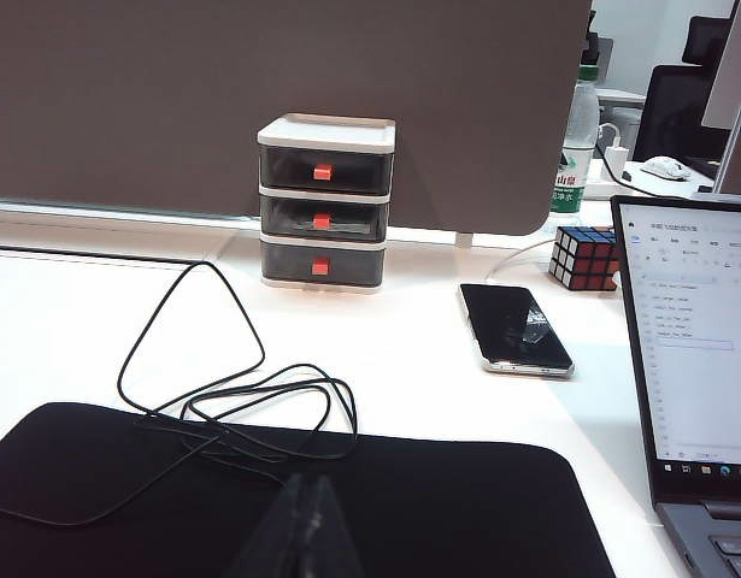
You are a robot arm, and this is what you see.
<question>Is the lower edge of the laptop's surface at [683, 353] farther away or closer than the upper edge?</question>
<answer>closer</answer>
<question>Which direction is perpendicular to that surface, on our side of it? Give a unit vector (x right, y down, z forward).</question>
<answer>x=-0.05, y=-0.39, z=-0.92</answer>
